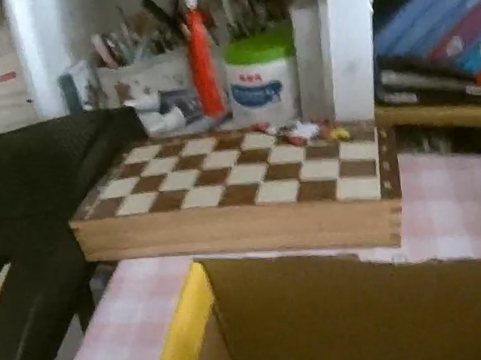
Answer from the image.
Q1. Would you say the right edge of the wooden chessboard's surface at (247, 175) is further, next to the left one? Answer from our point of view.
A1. No.

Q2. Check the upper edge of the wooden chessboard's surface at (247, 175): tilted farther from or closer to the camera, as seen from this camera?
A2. Farther.

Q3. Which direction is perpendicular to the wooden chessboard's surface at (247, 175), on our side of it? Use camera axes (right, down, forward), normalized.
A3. (-0.19, -0.84, -0.51)

